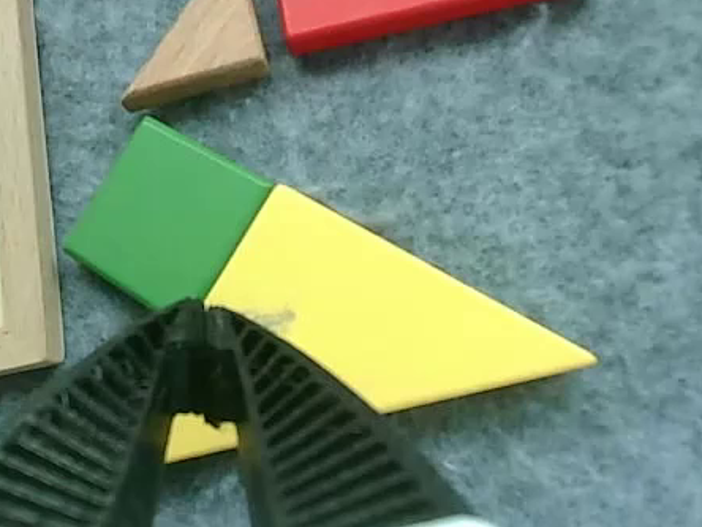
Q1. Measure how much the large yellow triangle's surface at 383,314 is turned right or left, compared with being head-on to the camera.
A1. 1° left

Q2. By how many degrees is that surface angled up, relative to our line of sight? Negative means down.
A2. 5

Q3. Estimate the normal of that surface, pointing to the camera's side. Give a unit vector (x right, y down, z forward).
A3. (-0.06, -0.16, -0.99)

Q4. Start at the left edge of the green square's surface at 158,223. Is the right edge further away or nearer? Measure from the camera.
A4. nearer

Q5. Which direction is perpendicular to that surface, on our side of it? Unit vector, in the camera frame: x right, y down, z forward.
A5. (-0.09, -0.18, -0.98)

